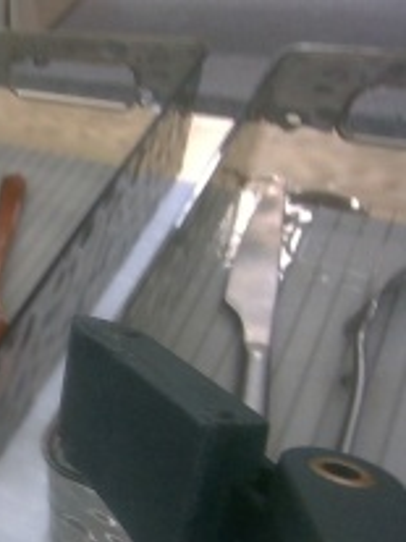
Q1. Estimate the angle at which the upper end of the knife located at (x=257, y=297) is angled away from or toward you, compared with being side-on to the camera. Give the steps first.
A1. Ends: upper (x=264, y=180); lower (x=251, y=413)
Axis, lower to upper (right, down, forward): [0.07, -0.70, 0.72]
Result: away by 45 degrees

